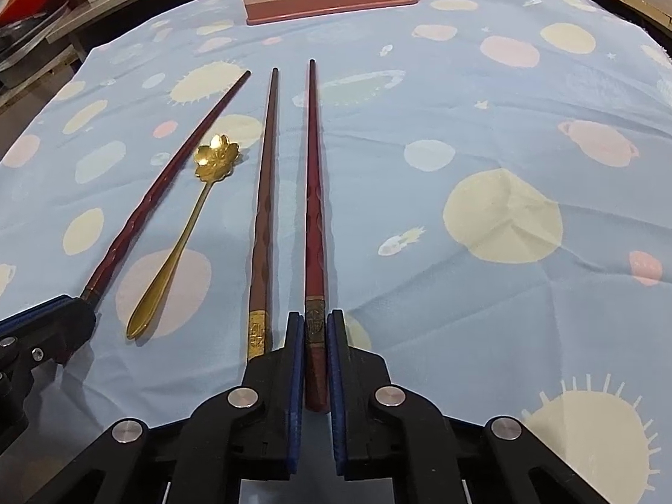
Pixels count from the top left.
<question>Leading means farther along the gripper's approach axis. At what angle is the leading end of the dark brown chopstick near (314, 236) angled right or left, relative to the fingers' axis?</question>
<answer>Left by 1°.</answer>
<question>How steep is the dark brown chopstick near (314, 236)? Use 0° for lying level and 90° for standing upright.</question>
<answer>2°.</answer>
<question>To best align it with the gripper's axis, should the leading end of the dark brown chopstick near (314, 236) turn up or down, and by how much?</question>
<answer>Turn it down by 34°.</answer>
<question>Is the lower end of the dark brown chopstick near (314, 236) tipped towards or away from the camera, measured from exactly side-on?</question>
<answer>Towards.</answer>
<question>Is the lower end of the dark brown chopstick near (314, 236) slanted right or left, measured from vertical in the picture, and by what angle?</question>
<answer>Right by 1°.</answer>
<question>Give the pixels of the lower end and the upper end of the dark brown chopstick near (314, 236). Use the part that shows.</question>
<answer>(316, 412) and (312, 60)</answer>
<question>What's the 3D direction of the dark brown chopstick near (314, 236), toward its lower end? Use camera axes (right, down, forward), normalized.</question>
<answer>[0.05, 0.79, -0.61]</answer>
